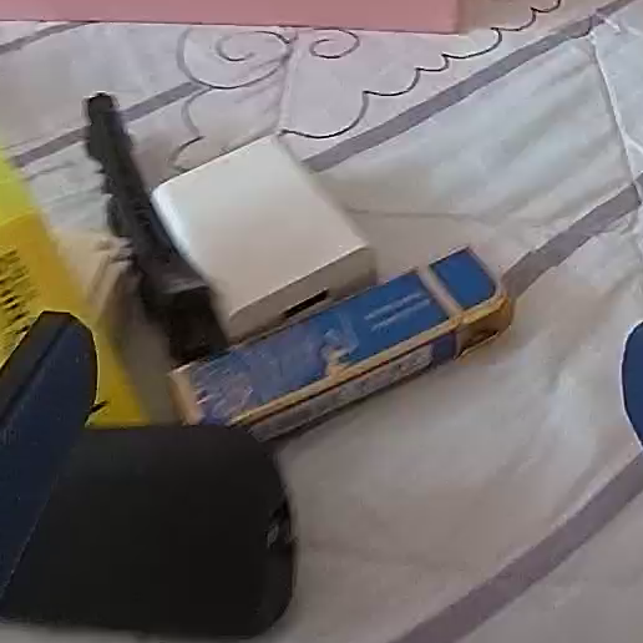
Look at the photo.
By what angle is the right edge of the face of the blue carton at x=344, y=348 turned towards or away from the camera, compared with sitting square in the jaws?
Towards by 2°.

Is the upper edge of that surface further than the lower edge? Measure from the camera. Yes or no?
Yes.

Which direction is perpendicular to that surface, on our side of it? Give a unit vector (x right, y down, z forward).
[-0.07, -0.54, -0.84]

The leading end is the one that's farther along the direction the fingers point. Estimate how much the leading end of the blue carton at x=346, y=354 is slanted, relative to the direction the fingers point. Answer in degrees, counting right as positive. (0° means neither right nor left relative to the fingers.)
65

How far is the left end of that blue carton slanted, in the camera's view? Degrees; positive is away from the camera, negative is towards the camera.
-12

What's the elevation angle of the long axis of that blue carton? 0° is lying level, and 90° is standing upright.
2°.

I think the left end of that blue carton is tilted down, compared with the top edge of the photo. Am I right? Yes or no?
Yes.

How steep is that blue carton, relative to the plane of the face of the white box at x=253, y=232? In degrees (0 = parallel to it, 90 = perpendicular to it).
2°.

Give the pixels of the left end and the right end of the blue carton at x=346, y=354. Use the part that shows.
x=189, y=423 and x=500, y=278

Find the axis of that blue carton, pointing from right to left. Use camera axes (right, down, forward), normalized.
[-0.89, 0.41, -0.19]

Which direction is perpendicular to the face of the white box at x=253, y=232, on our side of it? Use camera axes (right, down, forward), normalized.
[-0.12, -0.56, -0.82]

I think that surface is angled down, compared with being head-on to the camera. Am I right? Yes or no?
No.

